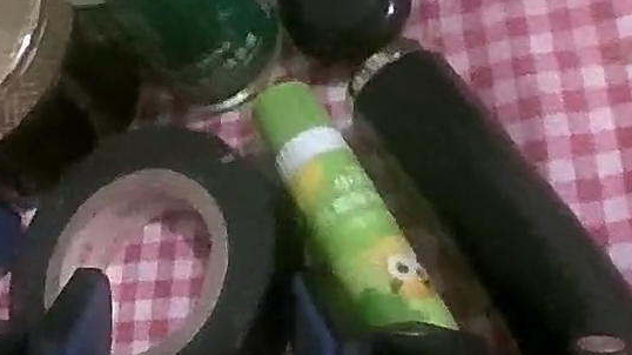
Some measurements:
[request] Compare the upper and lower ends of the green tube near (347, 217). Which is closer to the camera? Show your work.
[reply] Ends: upper (268, 89); lower (425, 346)
Axis, lower to upper (right, down, forward): (-0.45, -0.73, 0.51)
Result: lower
